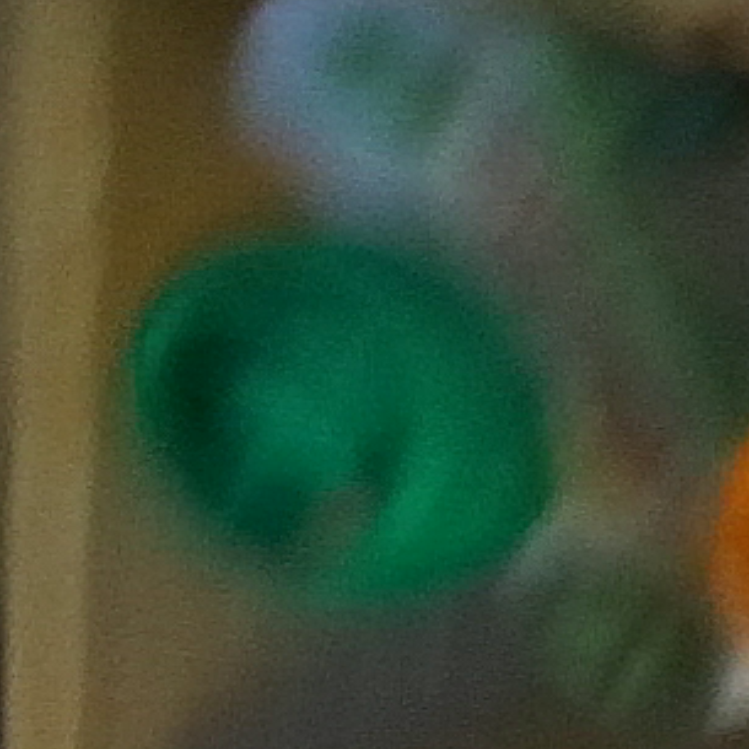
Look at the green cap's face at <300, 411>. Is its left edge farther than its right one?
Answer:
yes
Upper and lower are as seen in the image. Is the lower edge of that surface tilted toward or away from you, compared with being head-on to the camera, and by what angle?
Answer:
8 degrees away
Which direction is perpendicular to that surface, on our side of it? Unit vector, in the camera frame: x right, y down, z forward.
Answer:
[-0.49, 0.10, -0.86]
